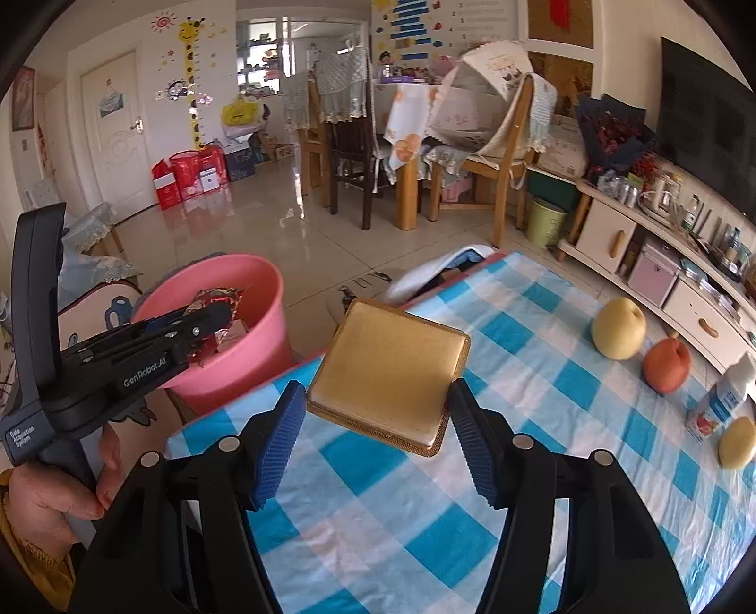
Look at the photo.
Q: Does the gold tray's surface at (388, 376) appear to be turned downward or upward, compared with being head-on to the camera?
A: up
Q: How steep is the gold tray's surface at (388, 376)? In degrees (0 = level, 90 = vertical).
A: 18 deg
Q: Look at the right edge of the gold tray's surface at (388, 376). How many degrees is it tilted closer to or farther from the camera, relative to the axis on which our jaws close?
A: 0 deg
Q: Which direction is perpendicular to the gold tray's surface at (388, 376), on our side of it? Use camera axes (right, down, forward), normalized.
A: [0.01, -0.51, -0.86]
